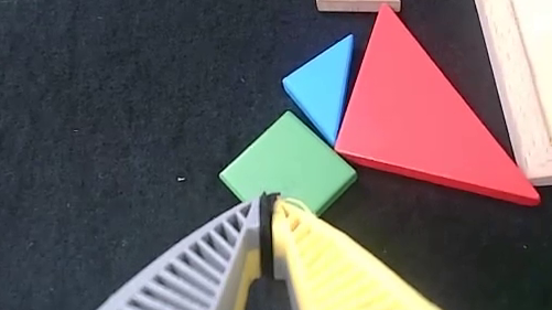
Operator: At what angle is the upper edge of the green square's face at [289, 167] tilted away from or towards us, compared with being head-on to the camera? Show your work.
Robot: Normal (right, down, forward): x=-0.21, y=-0.33, z=-0.92
Result: Away by 18°.
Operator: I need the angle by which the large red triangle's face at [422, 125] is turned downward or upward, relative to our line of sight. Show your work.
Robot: Normal (right, down, forward): x=-0.23, y=-0.38, z=-0.89
Result: Up by 26°.
